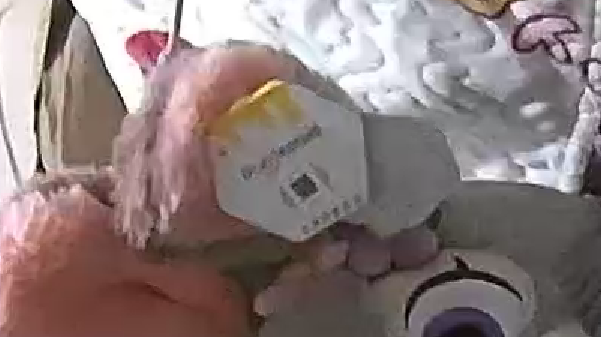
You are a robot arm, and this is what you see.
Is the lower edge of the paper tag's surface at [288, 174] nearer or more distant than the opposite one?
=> more distant
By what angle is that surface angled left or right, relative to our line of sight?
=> left by 14 deg
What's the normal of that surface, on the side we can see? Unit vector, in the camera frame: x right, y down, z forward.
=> (-0.21, 0.40, -0.89)
